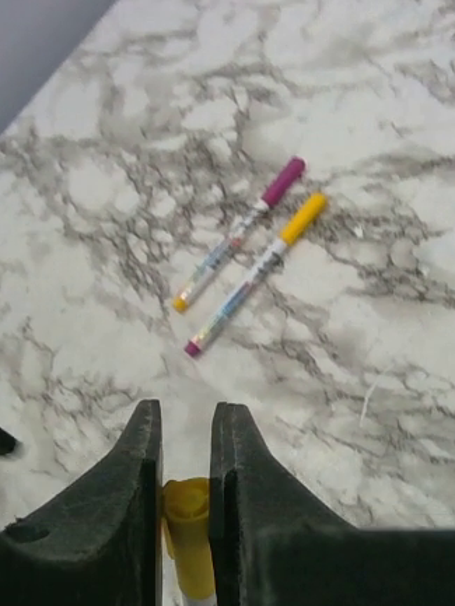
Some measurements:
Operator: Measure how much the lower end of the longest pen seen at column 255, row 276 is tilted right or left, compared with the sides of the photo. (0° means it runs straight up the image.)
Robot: Left by 40°.
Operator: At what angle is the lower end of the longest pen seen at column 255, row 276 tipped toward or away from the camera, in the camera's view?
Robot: Toward by 8°.
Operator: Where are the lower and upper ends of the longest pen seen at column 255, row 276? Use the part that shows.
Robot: column 190, row 355 and column 323, row 195
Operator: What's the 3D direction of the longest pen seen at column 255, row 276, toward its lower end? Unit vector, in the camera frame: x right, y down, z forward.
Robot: x=-0.64, y=0.77, z=-0.07
